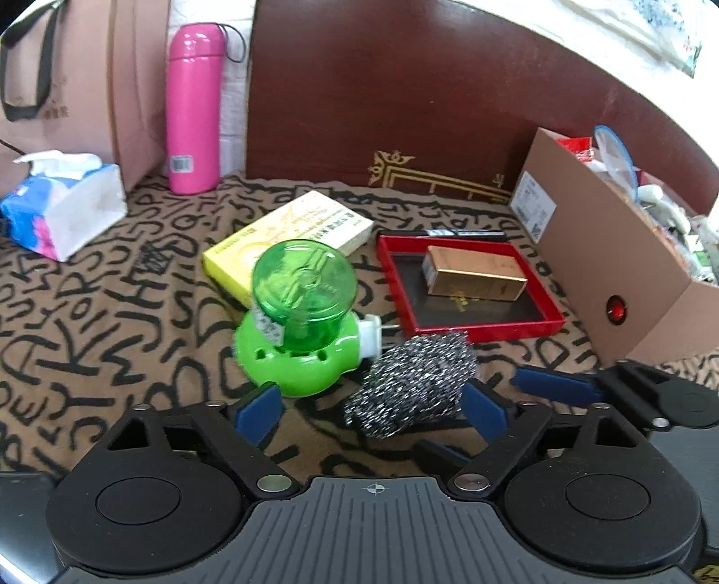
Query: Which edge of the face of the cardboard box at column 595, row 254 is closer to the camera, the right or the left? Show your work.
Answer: Normal (right, down, forward): [-0.99, -0.02, -0.13]
Result: the right edge
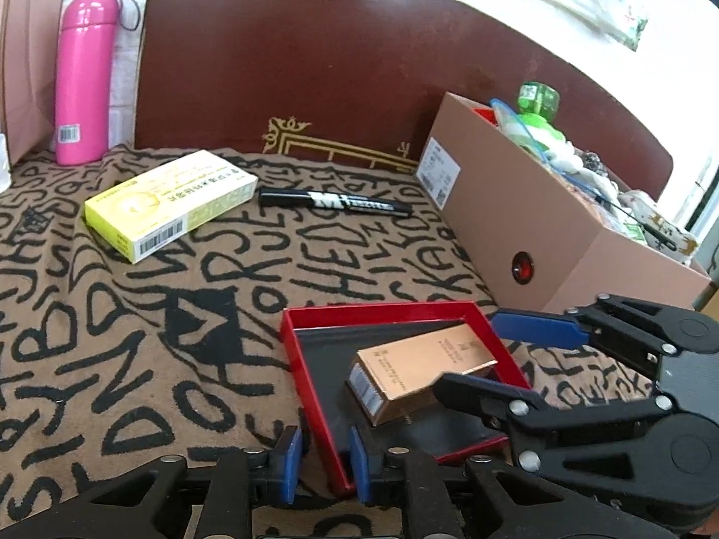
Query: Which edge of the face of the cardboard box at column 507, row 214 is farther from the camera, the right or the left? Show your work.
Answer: Normal (right, down, forward): [-0.94, -0.05, -0.35]
Result: the left edge
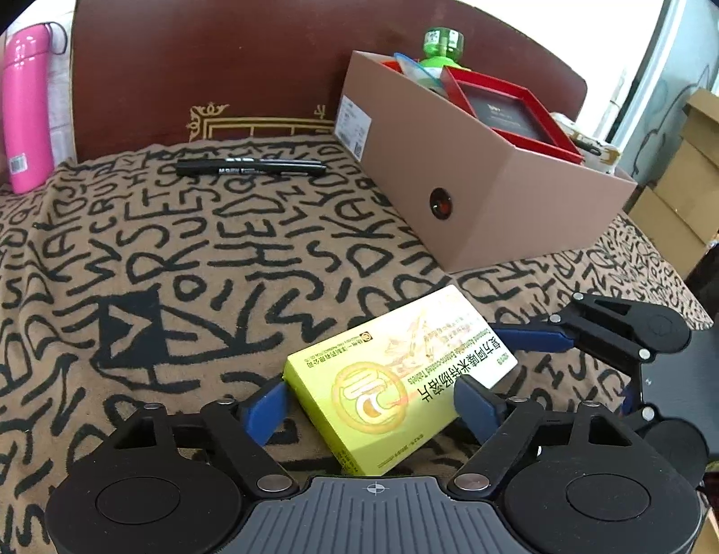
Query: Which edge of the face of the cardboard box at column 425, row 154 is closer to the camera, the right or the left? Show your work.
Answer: Normal (right, down, forward): [-0.88, 0.17, -0.44]
Result: the right edge
